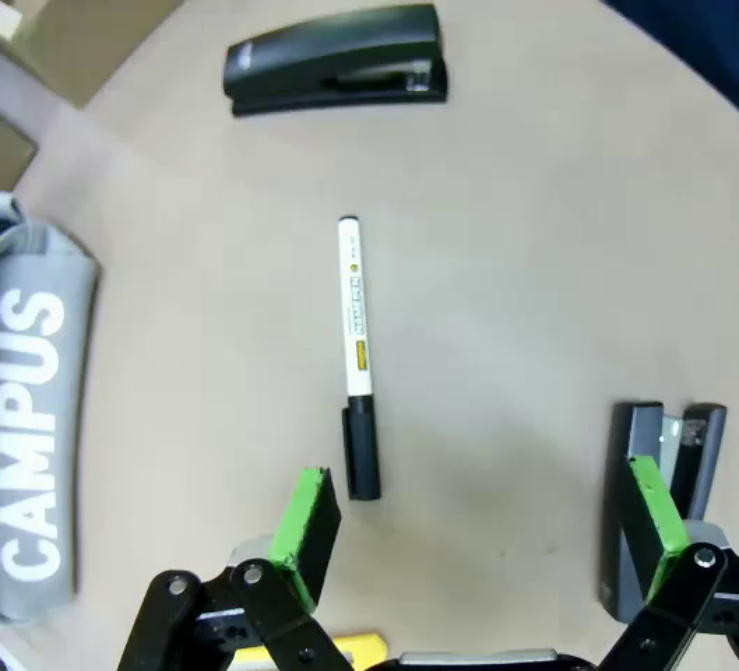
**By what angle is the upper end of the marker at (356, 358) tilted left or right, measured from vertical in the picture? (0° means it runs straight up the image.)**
Left by 3°

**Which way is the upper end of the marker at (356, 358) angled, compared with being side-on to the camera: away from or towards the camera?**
Away from the camera

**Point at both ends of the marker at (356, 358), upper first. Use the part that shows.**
(351, 217) and (366, 500)

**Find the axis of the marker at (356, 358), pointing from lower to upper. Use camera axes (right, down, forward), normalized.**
x=-0.05, y=-0.98, z=0.17

